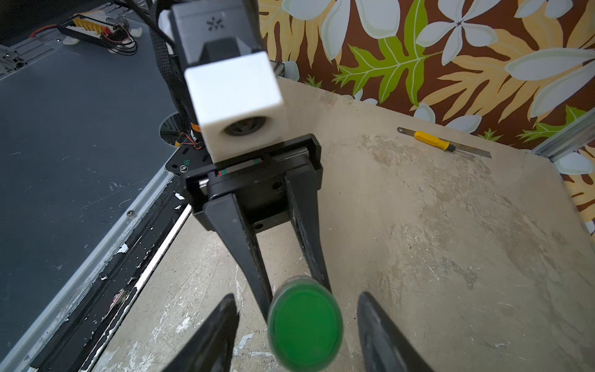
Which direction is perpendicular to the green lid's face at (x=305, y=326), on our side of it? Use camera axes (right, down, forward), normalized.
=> x=0.04, y=-0.37, z=-0.93
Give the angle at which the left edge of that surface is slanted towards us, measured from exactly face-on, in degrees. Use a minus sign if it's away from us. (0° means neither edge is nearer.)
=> 4
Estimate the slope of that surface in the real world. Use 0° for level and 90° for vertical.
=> 11°.
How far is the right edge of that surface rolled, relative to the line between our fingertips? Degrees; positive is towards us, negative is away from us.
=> -2
